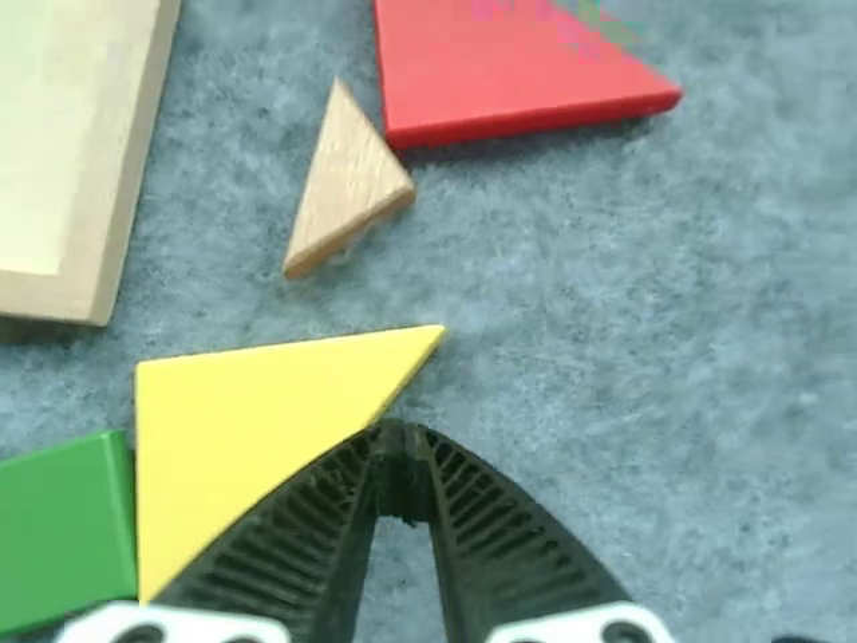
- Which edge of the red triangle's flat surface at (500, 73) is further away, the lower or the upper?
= upper
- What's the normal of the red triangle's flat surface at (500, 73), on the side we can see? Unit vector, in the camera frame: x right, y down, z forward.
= x=-0.06, y=-0.22, z=-0.97
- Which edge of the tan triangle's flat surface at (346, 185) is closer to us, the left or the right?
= right
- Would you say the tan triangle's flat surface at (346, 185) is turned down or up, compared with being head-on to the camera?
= up
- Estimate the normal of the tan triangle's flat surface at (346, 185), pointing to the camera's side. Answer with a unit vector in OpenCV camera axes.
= x=-0.09, y=-0.22, z=-0.97
